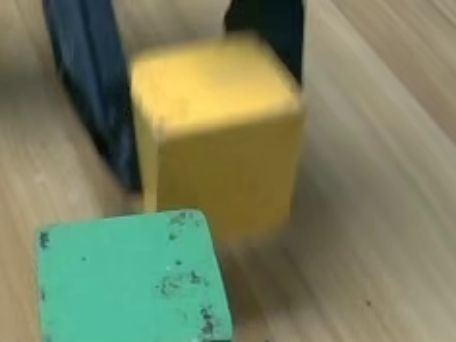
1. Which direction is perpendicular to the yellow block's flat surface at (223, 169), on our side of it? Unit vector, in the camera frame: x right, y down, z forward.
x=0.29, y=0.57, z=-0.77
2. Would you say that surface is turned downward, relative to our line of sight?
yes
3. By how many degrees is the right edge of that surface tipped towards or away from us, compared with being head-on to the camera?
away by 20°
